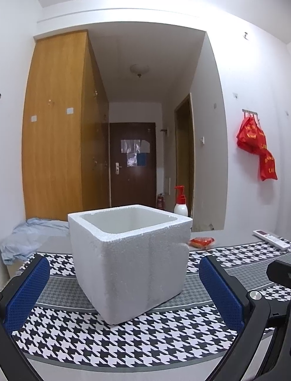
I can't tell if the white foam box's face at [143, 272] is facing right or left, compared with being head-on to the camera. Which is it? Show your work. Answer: Normal (right, down, forward): x=0.63, y=0.08, z=-0.77
Result: right
